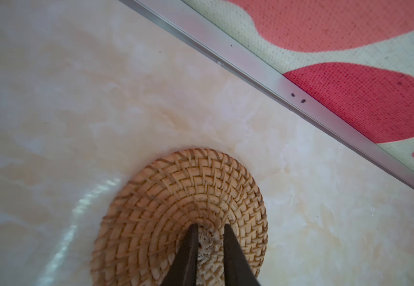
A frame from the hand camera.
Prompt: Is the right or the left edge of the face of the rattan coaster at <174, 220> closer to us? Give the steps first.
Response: Normal (right, down, forward): [0.35, -0.03, -0.94]
Result: the left edge

